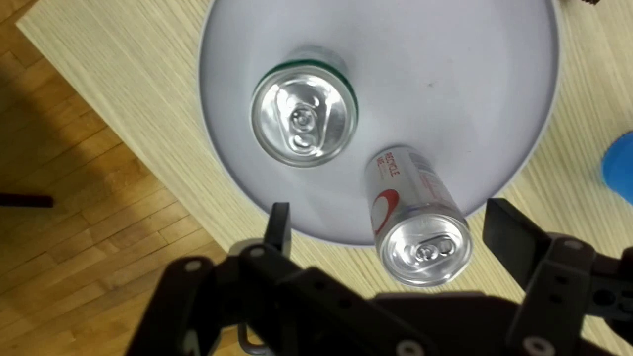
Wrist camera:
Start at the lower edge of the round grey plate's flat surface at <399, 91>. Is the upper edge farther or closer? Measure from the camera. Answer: closer
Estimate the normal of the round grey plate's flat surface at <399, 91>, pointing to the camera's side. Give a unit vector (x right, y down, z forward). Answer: (-0.01, 0.38, -0.92)
